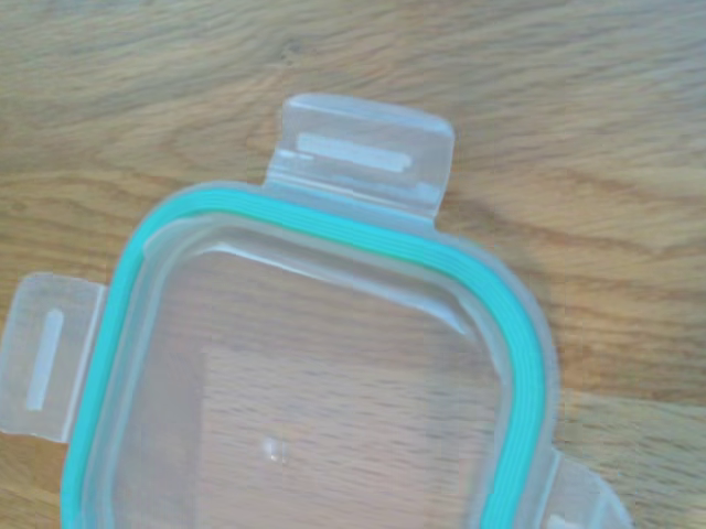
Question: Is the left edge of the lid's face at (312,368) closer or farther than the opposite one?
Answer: farther

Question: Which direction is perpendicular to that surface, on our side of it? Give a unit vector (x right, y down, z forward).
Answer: x=-0.42, y=-0.05, z=-0.91

